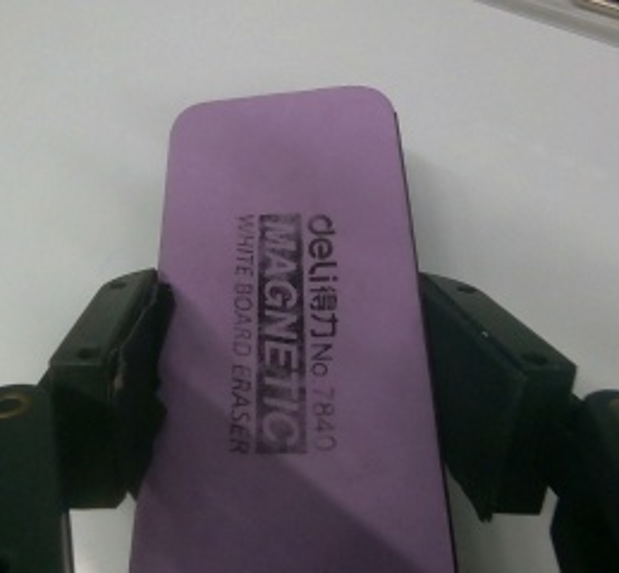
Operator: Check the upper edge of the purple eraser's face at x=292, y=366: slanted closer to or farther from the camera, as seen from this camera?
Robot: Farther.
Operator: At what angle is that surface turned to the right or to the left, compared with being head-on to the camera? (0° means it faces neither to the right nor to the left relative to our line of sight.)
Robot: Left by 3 degrees.
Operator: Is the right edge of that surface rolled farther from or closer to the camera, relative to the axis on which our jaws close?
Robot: Closer.
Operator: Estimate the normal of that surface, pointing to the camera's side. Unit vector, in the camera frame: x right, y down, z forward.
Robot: x=-0.03, y=-0.35, z=-0.94
